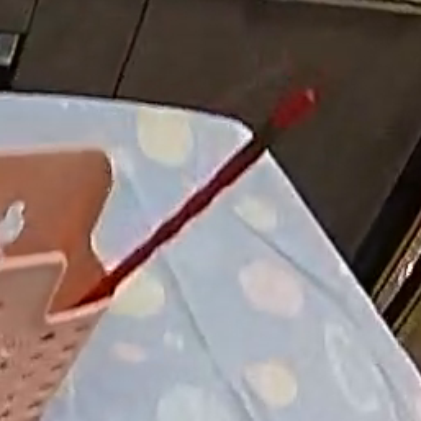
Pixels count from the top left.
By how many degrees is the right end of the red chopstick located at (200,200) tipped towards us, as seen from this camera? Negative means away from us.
8
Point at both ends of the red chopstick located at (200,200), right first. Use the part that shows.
(314,88) and (81,308)
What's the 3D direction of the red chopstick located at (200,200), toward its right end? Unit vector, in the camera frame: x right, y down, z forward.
[0.74, -0.66, -0.14]
